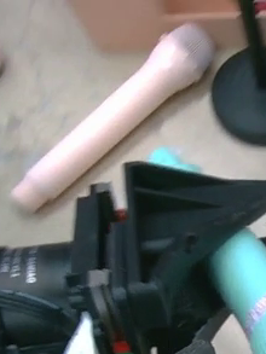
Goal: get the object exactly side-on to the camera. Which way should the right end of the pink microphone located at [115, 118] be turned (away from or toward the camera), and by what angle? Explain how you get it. Ends: right [207, 35]; left [20, 205]
Axis, left to right (right, down, forward): (0.71, -0.71, 0.01)
Result: Turn it toward the camera by 3 degrees
